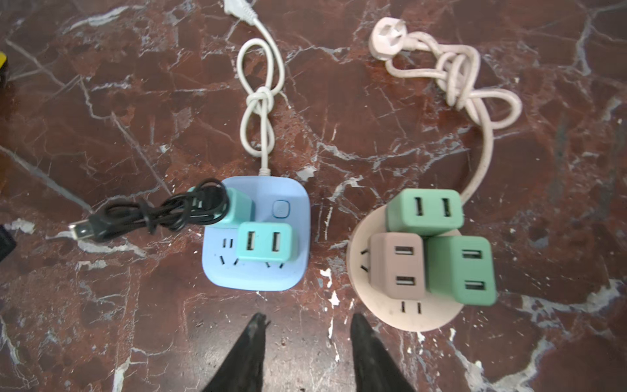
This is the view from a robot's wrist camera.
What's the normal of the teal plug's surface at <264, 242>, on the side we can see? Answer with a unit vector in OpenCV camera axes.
[-0.03, -0.24, -0.97]

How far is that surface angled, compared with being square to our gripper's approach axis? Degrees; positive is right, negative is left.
-5

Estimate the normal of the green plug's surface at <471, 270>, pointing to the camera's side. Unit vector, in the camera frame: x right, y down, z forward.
[-0.03, -0.20, -0.98]

